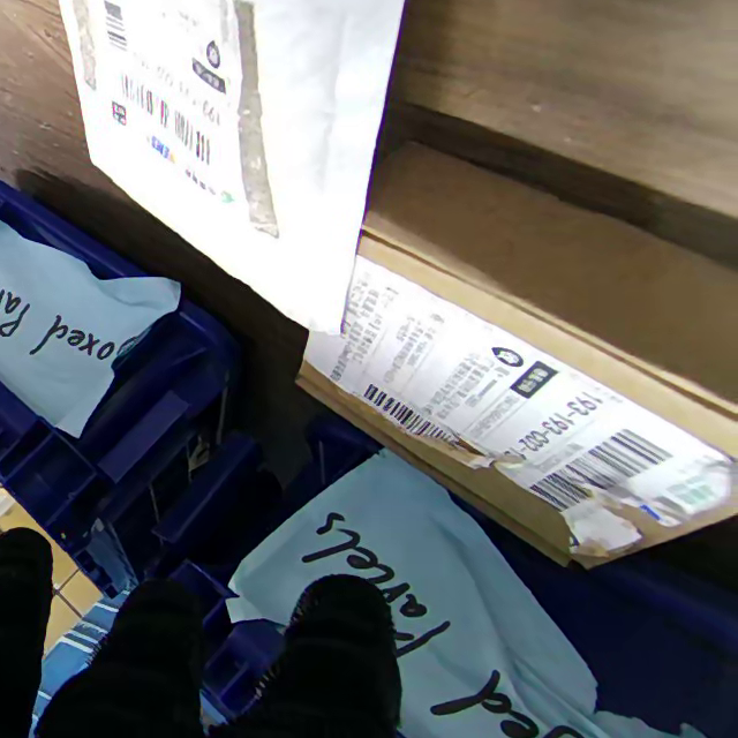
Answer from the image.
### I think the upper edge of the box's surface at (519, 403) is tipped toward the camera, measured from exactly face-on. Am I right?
Yes

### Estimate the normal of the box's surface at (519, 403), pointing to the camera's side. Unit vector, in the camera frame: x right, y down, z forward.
(-0.56, 0.67, -0.49)

